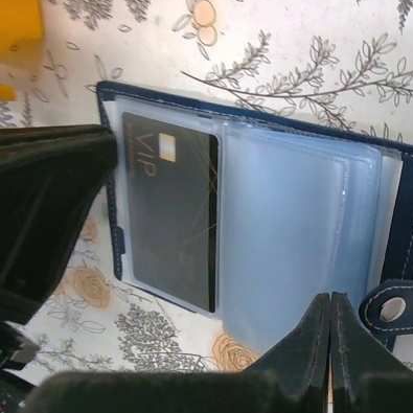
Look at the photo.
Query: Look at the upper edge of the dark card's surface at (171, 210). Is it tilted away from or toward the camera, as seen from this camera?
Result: Toward
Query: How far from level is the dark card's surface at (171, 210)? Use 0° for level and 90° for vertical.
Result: 4°
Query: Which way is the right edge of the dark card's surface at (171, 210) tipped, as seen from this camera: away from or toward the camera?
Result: Toward
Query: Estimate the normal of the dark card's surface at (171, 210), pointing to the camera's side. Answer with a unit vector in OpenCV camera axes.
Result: (-0.65, 0.27, -0.71)
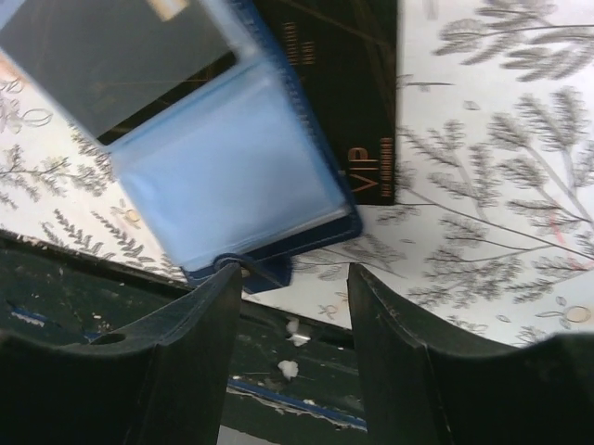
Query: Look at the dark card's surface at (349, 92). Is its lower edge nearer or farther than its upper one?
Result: Farther
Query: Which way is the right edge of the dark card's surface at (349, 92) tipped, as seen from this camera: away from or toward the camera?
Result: Toward
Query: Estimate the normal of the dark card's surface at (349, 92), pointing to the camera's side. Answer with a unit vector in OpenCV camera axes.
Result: (-0.28, 0.47, -0.84)
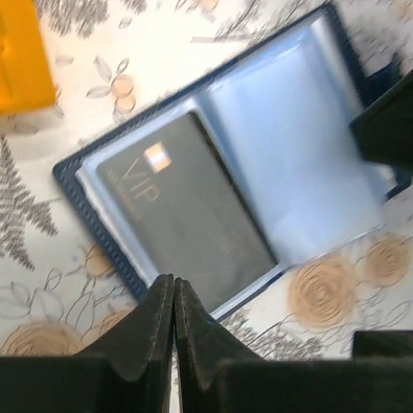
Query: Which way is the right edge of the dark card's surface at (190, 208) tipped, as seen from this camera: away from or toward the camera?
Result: Away
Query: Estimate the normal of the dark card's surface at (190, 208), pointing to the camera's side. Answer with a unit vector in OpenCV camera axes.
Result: (0.26, 0.02, -0.97)
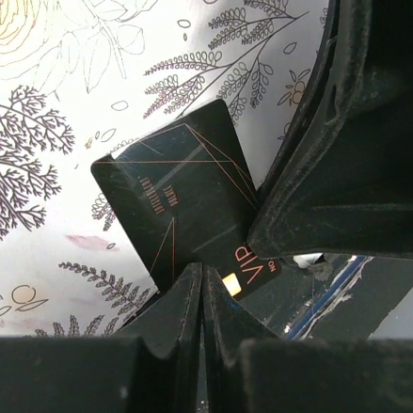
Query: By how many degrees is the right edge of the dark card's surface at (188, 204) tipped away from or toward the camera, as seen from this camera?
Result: 25° away
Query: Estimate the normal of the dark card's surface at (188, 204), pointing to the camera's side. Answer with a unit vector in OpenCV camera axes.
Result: (0.44, 0.28, -0.85)
